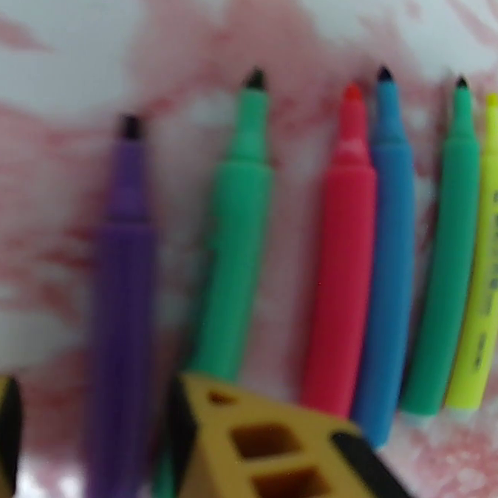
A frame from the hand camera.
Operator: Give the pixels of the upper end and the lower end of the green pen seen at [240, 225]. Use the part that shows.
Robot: [256, 68] and [213, 379]
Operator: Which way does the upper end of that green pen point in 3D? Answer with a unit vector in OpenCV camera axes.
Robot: [0.13, -0.99, 0.08]
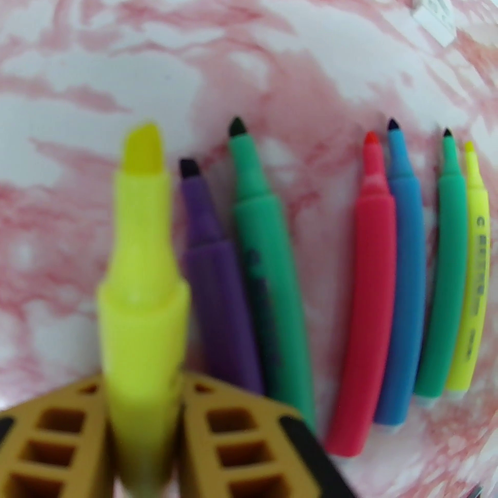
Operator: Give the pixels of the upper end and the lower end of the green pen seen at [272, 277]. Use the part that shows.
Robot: [234, 118] and [290, 434]
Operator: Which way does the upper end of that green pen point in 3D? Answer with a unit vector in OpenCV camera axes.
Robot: [-0.20, -0.98, 0.07]
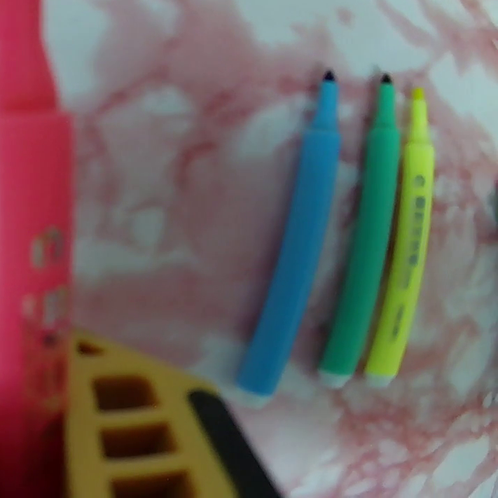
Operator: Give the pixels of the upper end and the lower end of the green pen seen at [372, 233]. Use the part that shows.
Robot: [386, 74] and [329, 386]
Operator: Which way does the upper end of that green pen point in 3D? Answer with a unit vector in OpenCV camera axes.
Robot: [0.22, -0.97, 0.07]
